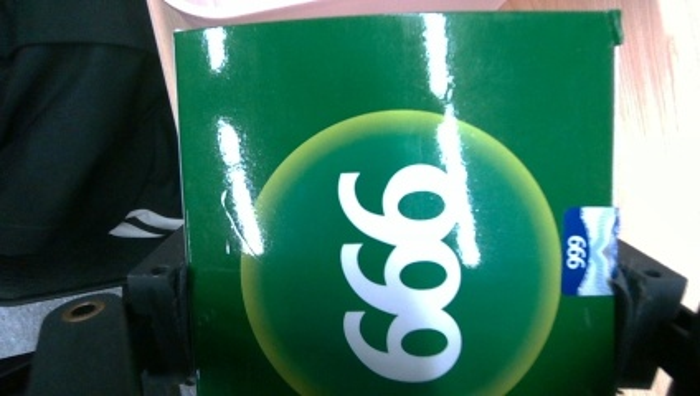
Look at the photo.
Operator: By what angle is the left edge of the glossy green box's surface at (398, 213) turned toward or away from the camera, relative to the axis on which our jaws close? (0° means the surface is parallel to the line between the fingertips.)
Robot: 2 degrees away from the camera
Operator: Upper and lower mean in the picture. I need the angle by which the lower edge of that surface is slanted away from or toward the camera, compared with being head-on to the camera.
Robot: 7 degrees away from the camera
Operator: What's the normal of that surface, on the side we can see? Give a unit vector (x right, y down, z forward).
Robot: (-0.04, 0.08, -1.00)
